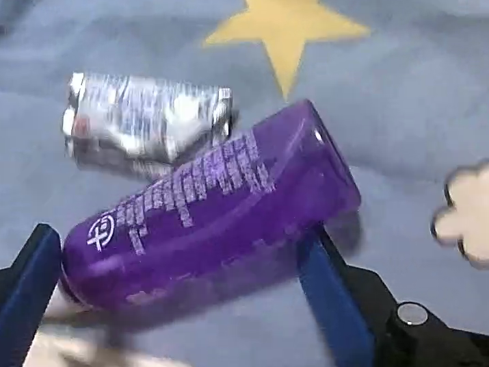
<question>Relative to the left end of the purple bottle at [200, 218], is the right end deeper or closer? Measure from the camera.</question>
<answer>Closer</answer>
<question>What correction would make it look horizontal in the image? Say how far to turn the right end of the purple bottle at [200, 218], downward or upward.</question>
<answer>Turn it 27° down</answer>
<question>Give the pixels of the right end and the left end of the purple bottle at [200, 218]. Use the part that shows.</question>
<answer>[336, 145] and [60, 284]</answer>
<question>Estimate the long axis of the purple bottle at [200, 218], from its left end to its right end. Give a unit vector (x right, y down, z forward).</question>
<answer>(0.87, -0.46, -0.16)</answer>
